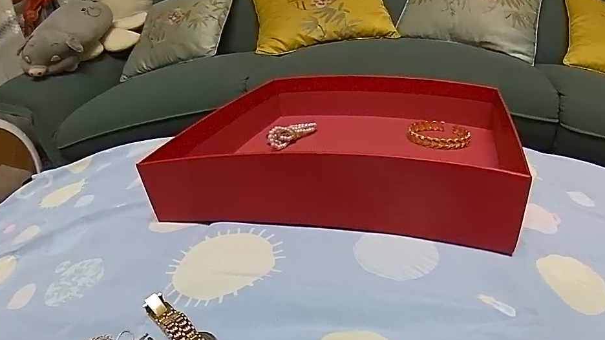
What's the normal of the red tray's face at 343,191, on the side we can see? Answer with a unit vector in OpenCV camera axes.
[-0.33, 0.44, -0.84]
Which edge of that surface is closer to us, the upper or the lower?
The upper edge
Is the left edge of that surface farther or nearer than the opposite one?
Farther
